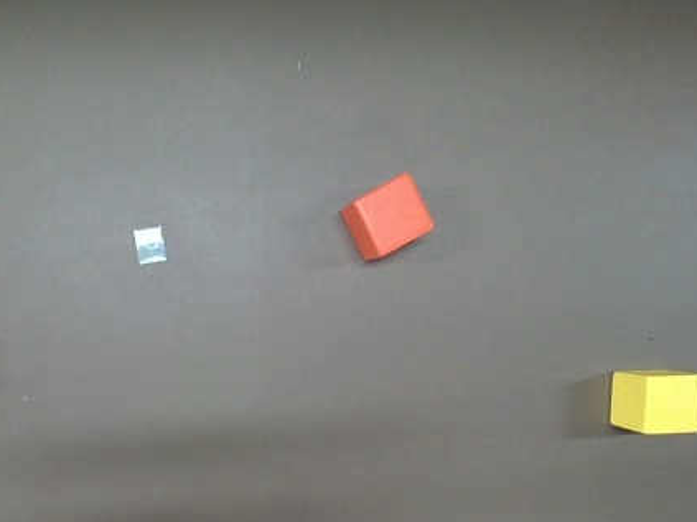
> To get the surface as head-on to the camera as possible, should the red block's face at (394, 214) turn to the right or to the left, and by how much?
turn it left by 15 deg
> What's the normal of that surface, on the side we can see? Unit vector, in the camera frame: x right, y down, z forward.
[0.20, -0.05, -0.98]
